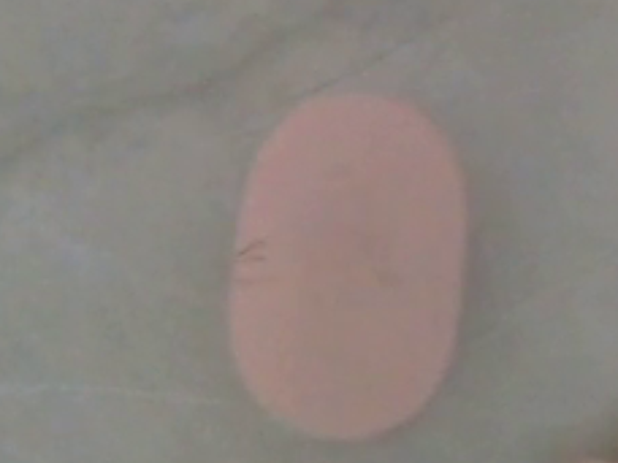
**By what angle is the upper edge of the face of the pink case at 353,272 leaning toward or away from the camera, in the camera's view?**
3 degrees away

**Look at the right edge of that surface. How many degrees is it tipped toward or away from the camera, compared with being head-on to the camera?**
2 degrees toward

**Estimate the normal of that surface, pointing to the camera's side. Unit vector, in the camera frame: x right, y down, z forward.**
(-0.08, -0.09, -0.99)

